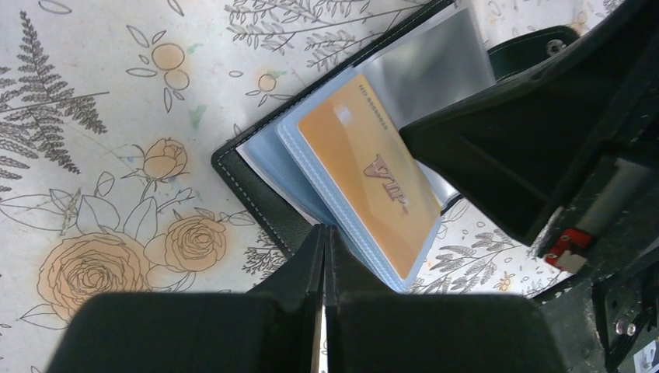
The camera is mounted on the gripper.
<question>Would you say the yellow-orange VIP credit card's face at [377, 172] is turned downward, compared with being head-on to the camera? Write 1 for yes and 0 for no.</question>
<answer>0</answer>
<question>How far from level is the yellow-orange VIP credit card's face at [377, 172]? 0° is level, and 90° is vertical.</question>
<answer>23 degrees</answer>
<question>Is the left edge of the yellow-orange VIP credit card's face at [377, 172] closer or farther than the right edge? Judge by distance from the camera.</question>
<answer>closer</answer>
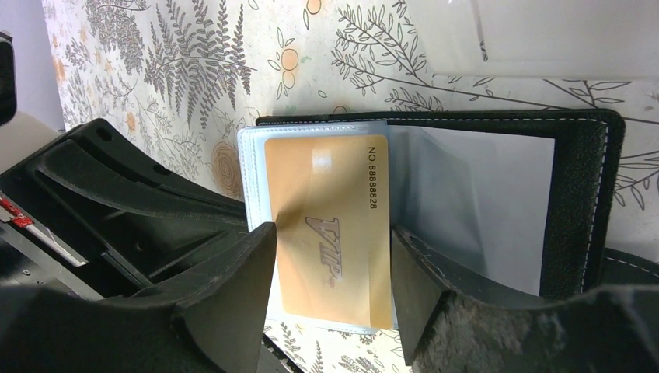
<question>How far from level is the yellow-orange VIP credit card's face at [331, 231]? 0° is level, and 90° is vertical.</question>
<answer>21 degrees</answer>
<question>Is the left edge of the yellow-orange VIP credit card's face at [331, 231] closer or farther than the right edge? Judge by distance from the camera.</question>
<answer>farther</answer>
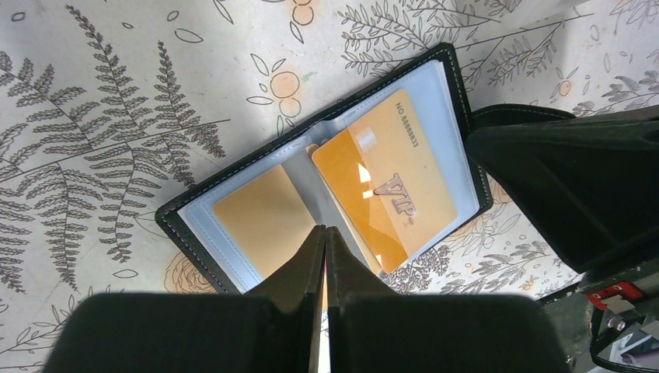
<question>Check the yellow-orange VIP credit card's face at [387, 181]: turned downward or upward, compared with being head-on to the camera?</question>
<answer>downward</answer>
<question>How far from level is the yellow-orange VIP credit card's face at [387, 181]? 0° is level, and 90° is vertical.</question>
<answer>3 degrees</answer>
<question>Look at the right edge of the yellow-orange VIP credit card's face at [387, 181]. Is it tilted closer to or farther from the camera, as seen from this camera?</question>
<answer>farther from the camera</answer>
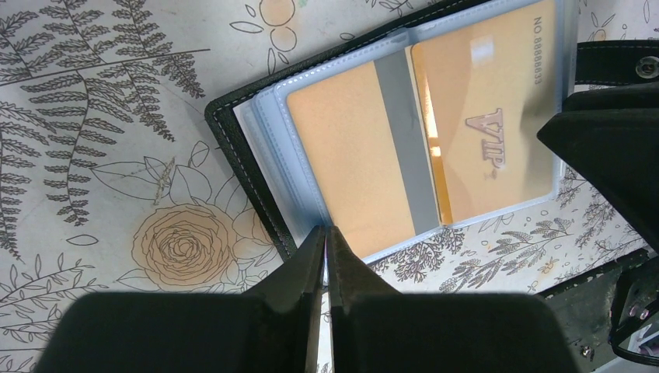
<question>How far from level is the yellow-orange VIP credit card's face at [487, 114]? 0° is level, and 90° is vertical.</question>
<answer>17 degrees</answer>
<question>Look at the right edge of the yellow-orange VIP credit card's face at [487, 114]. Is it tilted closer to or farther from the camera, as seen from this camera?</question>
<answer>farther from the camera</answer>
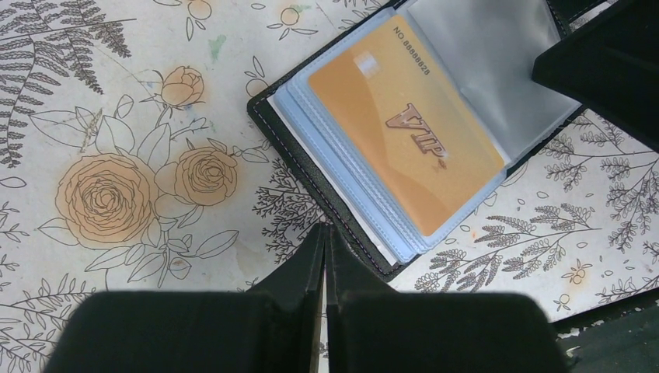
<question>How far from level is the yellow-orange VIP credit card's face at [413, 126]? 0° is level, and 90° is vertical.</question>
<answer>4 degrees</answer>
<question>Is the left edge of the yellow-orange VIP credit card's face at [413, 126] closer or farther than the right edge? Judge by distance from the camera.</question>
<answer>closer</answer>
